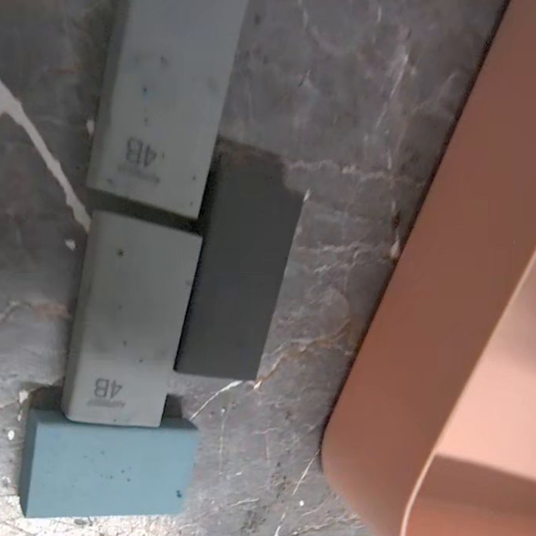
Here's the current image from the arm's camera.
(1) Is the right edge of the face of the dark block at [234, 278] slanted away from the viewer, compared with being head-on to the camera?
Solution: yes
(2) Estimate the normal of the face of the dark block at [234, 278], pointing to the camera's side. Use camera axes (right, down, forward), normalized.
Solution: x=0.56, y=0.14, z=-0.81
